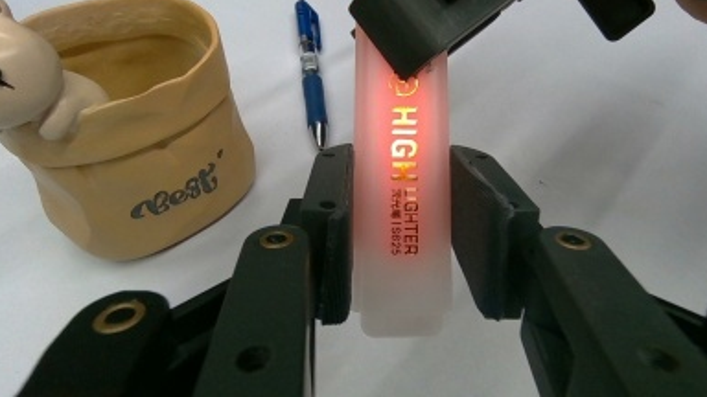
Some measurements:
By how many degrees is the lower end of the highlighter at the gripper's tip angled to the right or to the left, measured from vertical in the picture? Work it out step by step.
Ends: lower <397, 336>; upper <402, 25>
Result: Left by 1°.
